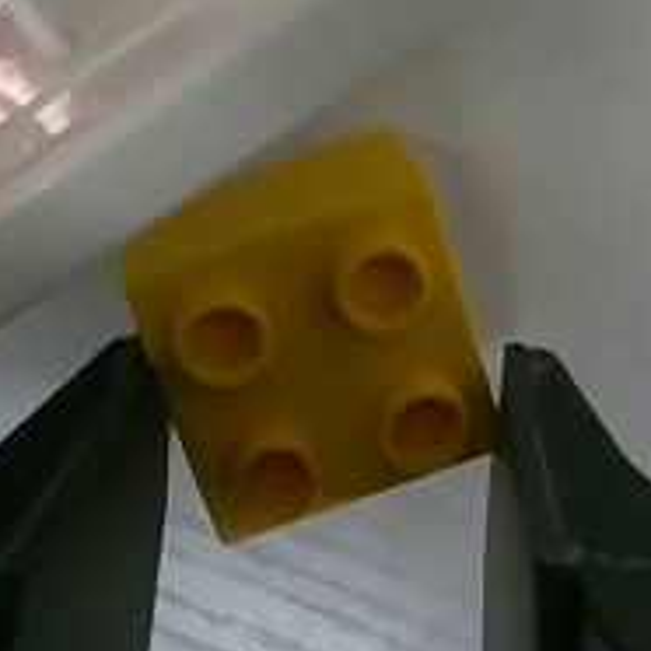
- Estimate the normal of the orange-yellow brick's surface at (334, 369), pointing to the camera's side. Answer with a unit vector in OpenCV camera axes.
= [0.06, 0.36, -0.93]
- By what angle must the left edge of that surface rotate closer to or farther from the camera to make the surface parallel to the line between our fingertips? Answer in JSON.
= {"turn": "farther", "degrees": 5}
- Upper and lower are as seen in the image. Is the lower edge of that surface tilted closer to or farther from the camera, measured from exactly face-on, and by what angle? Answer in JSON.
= {"direction": "farther", "degrees": 23}
